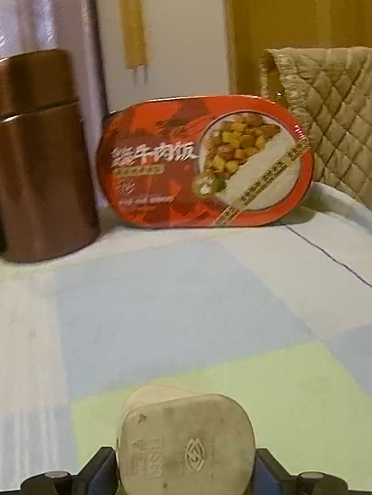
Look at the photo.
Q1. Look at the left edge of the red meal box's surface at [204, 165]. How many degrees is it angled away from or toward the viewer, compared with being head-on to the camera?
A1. Away by 4°.

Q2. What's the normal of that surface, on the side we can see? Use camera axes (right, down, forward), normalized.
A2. [-0.12, 0.13, -0.98]

